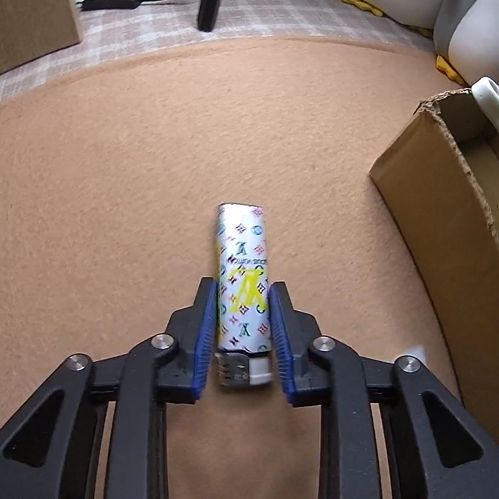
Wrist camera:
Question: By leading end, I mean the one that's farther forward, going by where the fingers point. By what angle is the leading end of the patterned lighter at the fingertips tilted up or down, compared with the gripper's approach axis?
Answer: 51° up.

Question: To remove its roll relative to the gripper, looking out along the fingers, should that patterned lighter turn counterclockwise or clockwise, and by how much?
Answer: Turn it 2° clockwise.

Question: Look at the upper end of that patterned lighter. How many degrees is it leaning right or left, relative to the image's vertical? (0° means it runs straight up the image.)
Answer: 1° left.

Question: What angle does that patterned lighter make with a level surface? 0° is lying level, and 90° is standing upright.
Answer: 2°.

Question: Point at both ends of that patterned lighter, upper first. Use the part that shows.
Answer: (240, 203) and (244, 386)

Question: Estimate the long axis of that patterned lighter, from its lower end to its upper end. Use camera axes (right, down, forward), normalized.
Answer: x=-0.03, y=-0.96, z=0.28

